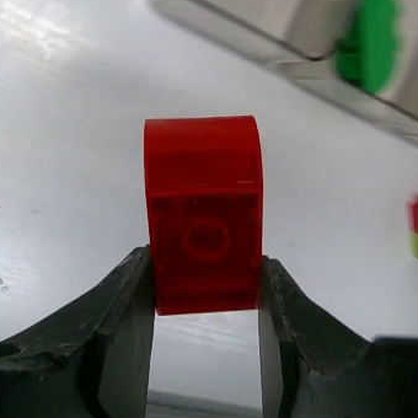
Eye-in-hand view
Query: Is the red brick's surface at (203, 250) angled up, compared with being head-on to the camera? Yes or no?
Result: No.
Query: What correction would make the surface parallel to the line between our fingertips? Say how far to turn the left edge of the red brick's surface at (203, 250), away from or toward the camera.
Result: Turn it 8 deg away from the camera.
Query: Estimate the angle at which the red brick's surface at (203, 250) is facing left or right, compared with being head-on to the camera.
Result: 6 deg right.
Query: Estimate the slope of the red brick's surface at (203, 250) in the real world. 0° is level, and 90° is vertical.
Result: 13 deg.
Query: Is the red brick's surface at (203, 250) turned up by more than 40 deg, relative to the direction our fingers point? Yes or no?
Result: No.
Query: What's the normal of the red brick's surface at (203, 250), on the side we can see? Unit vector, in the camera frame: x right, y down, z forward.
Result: (0.10, 0.41, -0.91)
